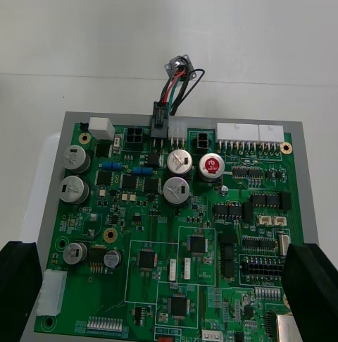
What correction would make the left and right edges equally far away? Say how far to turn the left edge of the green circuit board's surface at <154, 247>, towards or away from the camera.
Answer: Turn it towards the camera by 4°.
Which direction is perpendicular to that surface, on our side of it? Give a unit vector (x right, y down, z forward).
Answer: [-0.03, -0.21, -0.98]
